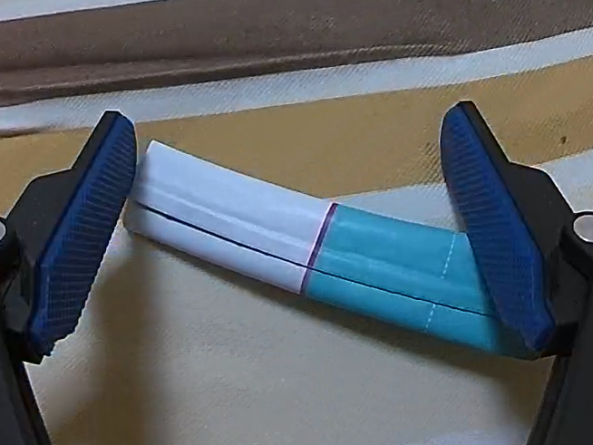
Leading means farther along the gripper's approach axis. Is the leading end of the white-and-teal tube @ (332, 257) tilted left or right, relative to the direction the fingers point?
left
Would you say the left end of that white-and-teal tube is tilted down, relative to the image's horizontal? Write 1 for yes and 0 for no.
0
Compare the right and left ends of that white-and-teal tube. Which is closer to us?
right
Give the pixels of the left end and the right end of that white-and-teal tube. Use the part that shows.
(135, 172) and (535, 317)
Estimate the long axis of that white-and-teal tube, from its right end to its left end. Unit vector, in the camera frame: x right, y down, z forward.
[-0.91, -0.36, 0.22]
